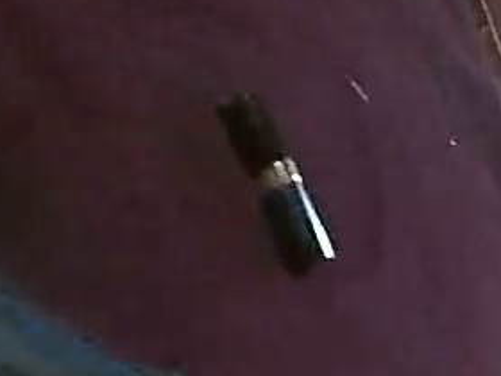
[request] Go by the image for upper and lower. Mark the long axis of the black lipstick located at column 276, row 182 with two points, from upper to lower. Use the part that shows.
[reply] column 232, row 96 and column 317, row 270
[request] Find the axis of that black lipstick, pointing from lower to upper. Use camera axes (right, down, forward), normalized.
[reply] x=-0.48, y=-0.87, z=0.10
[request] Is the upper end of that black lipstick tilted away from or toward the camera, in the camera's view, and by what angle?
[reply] 5 deg away from the camera
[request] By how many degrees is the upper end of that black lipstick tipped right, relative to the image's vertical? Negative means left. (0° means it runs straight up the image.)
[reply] -26
